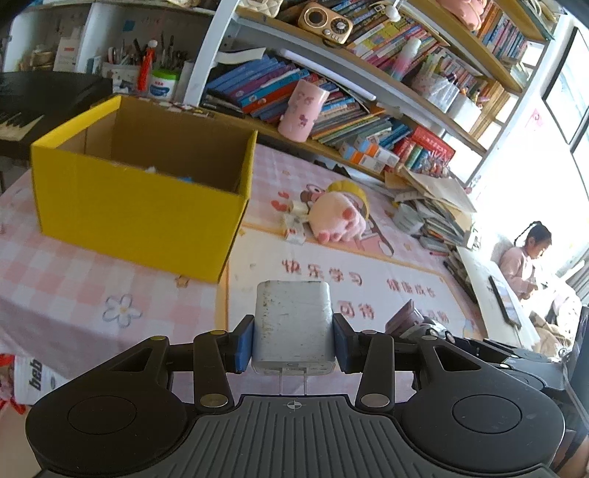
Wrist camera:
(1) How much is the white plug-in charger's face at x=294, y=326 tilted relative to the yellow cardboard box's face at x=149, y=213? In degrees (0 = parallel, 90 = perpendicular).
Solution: 81°
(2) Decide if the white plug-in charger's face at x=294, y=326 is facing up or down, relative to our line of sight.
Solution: up
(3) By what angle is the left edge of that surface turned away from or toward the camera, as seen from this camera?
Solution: 1° away
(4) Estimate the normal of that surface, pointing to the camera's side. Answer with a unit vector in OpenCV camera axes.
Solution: [-0.01, -0.66, -0.75]
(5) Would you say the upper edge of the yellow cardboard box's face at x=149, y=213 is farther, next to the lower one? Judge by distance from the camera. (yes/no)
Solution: no
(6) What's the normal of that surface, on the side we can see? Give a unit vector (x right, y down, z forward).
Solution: [0.08, 0.64, -0.77]
